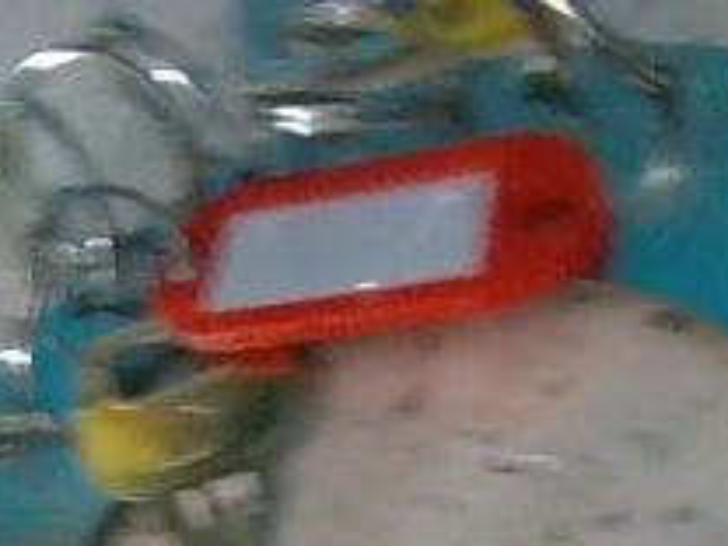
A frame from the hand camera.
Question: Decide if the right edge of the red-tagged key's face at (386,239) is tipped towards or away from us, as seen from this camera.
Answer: Towards

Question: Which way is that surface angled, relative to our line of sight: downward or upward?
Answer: Up

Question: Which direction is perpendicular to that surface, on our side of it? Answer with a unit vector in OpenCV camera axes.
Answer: [-0.32, -0.68, -0.66]

